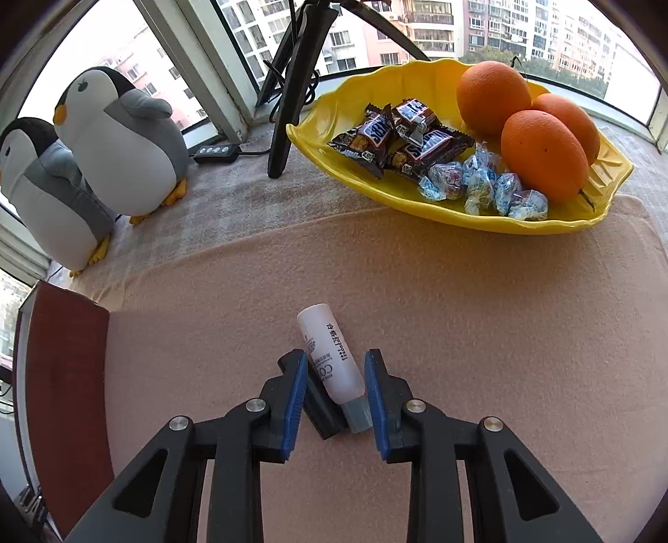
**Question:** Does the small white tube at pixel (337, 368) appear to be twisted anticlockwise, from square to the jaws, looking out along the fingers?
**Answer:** Yep.

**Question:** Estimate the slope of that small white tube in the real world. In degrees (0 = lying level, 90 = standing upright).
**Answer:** 5°.

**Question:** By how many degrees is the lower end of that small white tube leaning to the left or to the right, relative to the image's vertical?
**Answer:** To the right by 25°.

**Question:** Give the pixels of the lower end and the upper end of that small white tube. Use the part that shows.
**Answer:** (366, 429) and (309, 306)

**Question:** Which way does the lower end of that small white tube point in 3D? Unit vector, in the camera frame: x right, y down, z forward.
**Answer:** [0.41, 0.82, -0.40]

